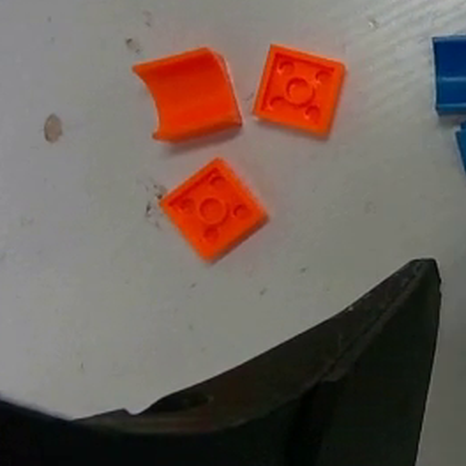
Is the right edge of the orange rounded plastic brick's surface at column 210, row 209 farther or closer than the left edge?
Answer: Closer
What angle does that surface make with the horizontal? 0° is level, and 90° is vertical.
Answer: 2°
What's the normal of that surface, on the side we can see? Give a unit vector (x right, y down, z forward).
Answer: (-0.37, 0.03, -0.93)
